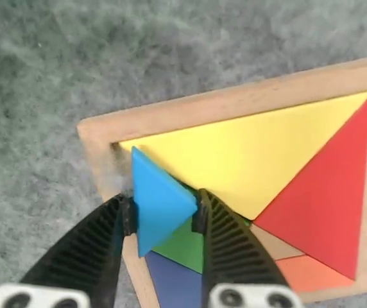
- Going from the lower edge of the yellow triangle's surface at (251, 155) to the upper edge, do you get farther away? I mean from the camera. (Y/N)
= N
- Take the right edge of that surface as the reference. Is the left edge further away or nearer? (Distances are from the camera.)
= Nearer
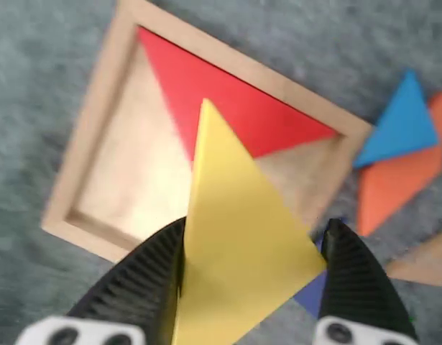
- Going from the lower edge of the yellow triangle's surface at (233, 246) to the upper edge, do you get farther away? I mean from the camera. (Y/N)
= N
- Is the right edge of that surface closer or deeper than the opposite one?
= Deeper
